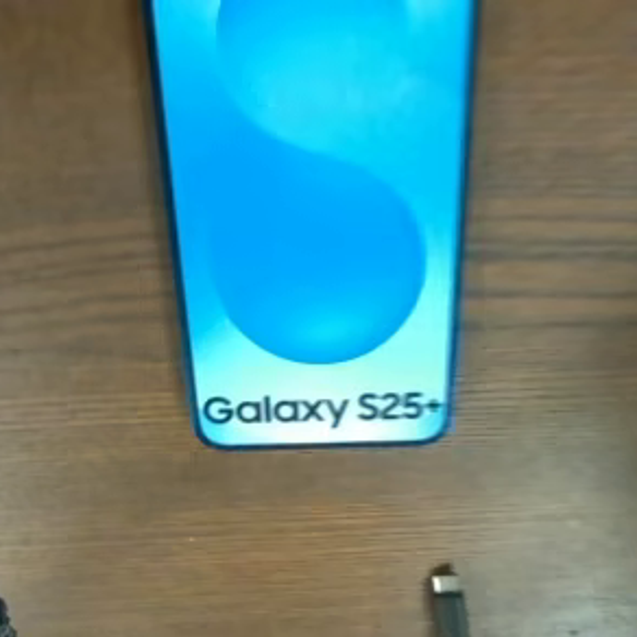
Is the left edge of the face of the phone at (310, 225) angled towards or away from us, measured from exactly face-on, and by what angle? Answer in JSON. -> {"direction": "none", "degrees": 0}
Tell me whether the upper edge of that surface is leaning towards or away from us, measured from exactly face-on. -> towards
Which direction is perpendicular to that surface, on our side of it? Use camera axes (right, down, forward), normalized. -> [0.00, 0.35, -0.94]
